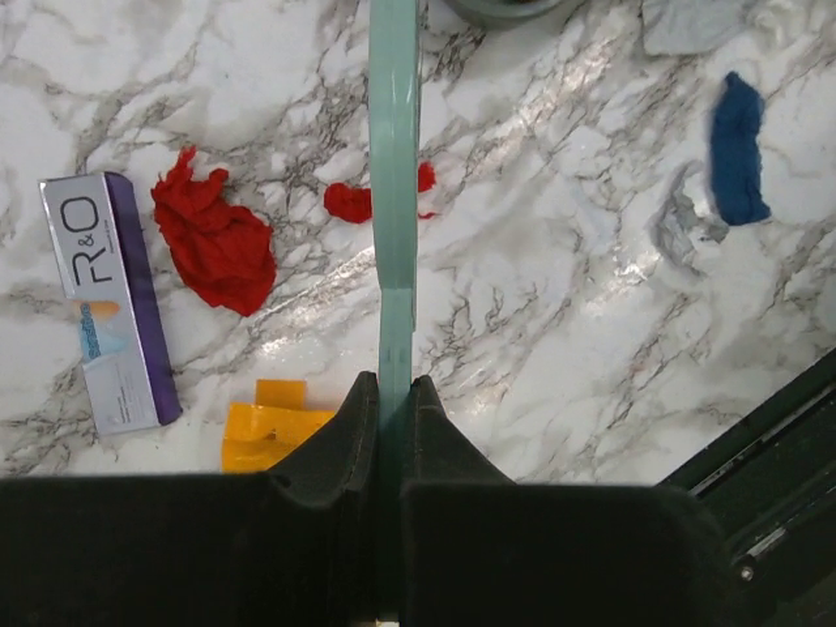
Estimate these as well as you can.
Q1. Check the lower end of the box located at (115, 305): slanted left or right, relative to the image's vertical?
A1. Right

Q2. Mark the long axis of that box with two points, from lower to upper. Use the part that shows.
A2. (140, 430) and (89, 173)

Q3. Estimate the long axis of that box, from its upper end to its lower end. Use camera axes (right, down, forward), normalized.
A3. [0.14, 0.99, 0.09]

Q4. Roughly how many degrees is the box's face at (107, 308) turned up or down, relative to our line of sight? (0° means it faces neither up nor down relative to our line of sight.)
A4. Down by 6 degrees

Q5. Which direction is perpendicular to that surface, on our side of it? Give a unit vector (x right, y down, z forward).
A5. [0.01, 0.09, -1.00]

